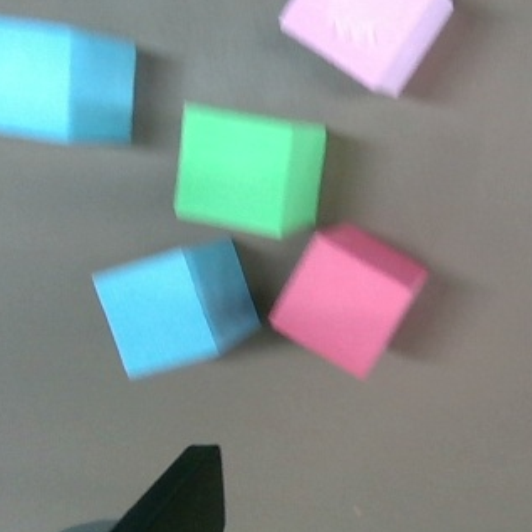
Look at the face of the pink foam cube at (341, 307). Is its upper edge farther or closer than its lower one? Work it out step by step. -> Normal (right, down, forward): [-0.38, 0.18, -0.91]
Result: Closer
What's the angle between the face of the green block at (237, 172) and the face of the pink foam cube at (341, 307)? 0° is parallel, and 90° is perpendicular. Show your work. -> Normal (right, down, forward): [-0.38, 0.18, -0.91]
Other normal: [-0.38, 0.18, -0.91]
Result: 0 degrees
